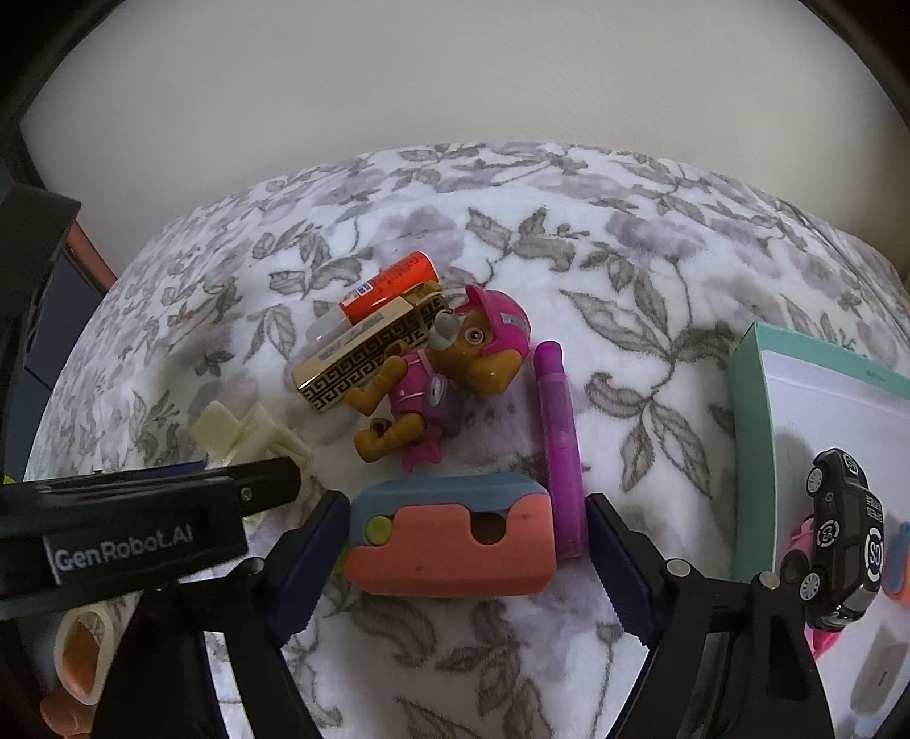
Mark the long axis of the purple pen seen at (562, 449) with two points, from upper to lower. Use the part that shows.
(546, 341) and (572, 557)
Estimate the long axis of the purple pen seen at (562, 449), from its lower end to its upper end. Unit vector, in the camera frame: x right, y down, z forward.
x=0.01, y=-0.83, z=0.56
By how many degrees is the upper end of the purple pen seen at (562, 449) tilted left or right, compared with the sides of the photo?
7° left.
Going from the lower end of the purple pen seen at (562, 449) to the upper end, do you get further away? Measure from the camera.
Yes.
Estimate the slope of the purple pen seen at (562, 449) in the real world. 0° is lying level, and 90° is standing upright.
1°.
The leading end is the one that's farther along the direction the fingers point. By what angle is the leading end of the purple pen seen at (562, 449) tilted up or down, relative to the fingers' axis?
46° up.
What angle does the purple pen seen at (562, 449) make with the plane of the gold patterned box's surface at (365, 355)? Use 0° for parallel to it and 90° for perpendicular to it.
53°.
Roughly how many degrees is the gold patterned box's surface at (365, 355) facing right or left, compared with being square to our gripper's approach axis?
37° right.
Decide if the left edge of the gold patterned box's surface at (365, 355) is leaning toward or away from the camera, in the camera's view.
Toward.
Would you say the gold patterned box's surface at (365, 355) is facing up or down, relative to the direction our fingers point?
Down.
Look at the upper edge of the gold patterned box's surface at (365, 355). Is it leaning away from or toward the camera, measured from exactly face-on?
Toward.
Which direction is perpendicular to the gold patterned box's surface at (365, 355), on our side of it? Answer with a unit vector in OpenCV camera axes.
x=0.53, y=0.52, z=-0.67
